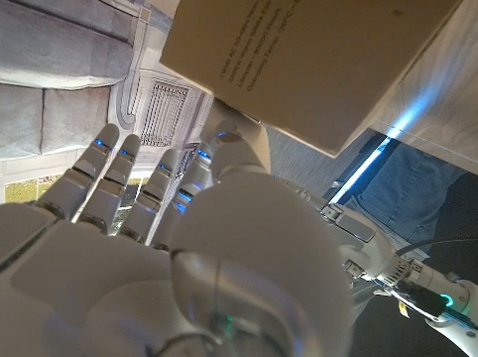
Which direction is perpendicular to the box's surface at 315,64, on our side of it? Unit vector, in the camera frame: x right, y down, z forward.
x=-0.34, y=0.12, z=-0.93

